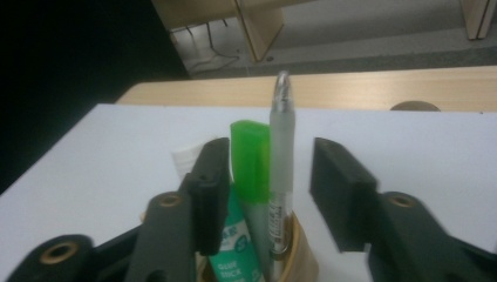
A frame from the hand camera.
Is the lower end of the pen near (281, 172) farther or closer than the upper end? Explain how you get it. Ends: lower (279, 280); upper (282, 72)
Axis, upper to lower (right, down, forward): x=0.03, y=0.94, z=0.34
Result: Farther
